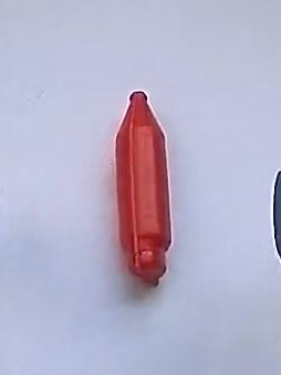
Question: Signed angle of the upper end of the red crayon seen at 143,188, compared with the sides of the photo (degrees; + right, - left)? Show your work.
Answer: Ends: upper 137,92; lower 149,285
Result: -4

